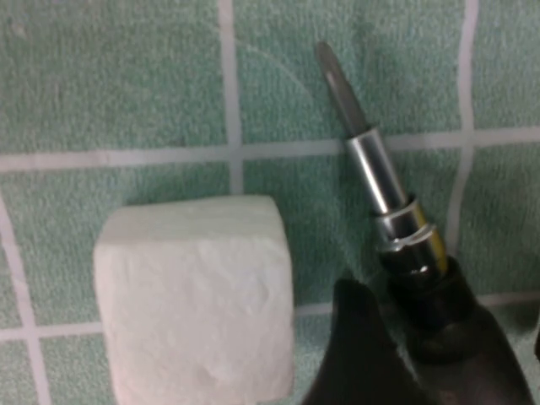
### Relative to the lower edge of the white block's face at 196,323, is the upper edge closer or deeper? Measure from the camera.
closer

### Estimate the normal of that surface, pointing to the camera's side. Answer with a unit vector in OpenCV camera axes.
(0.11, 0.22, -0.97)

